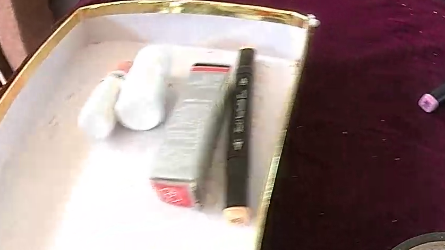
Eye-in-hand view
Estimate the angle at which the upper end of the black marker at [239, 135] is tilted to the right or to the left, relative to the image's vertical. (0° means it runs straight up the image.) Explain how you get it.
Ends: upper [248, 48]; lower [236, 224]
Result: To the right by 4 deg.
